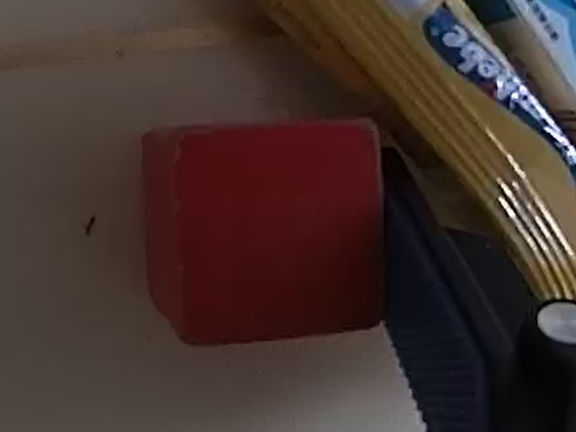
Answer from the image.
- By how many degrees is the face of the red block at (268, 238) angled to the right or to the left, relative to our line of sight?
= Right by 12 deg.
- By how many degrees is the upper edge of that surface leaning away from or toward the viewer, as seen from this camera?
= Toward by 6 deg.
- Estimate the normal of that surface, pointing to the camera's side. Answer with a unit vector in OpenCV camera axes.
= (0.23, 0.08, -0.97)
